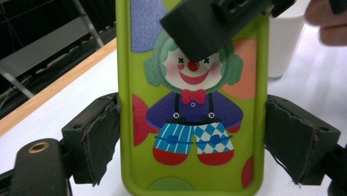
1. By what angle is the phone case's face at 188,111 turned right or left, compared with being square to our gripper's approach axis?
left by 1°
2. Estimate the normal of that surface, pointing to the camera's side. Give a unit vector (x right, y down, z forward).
(-0.02, 0.03, -1.00)
